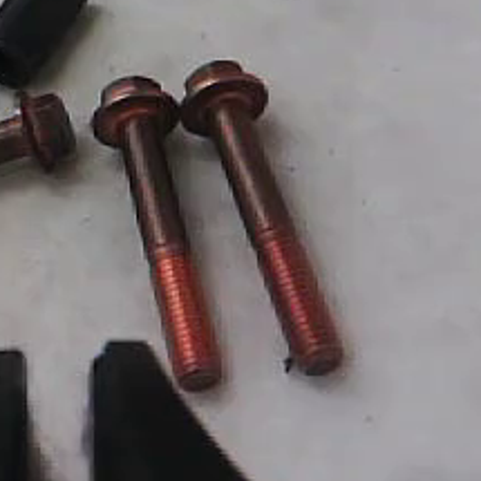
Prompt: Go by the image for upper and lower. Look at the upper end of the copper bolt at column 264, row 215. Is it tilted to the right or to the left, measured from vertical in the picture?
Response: Left.

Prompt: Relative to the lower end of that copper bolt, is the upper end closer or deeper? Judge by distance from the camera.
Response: Deeper.

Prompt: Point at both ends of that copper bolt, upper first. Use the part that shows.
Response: column 206, row 63 and column 326, row 374

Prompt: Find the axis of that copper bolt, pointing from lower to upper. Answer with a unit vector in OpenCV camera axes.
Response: (-0.28, -0.81, 0.52)

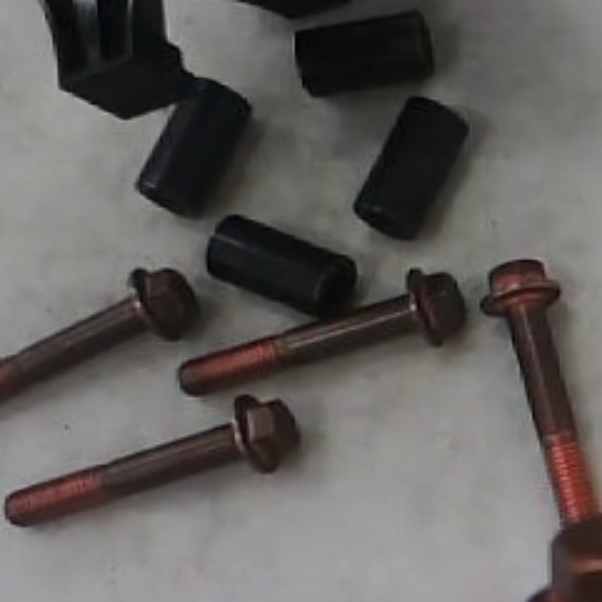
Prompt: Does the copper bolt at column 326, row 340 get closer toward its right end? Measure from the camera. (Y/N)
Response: Y

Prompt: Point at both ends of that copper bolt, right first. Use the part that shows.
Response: column 463, row 299 and column 180, row 383

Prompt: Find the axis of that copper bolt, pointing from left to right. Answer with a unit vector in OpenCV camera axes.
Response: (0.88, -0.29, -0.37)

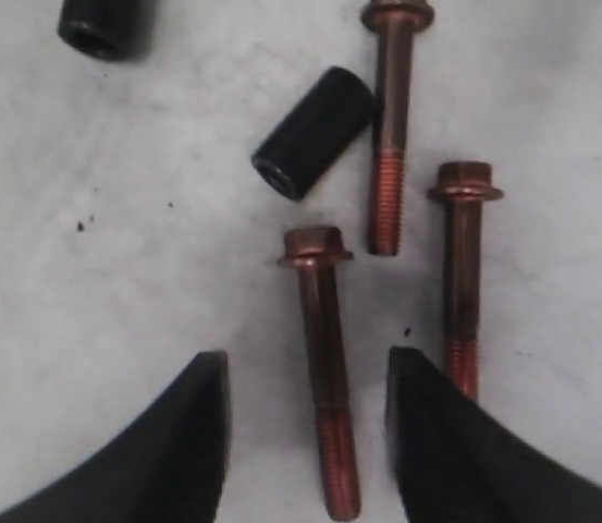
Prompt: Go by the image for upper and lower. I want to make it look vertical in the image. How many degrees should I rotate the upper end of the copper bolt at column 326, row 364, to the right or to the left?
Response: Turn it 6 deg right.

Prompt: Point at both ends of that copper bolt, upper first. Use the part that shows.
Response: column 312, row 228 and column 343, row 520

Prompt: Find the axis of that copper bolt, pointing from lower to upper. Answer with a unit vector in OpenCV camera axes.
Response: (-0.11, -0.99, -0.06)

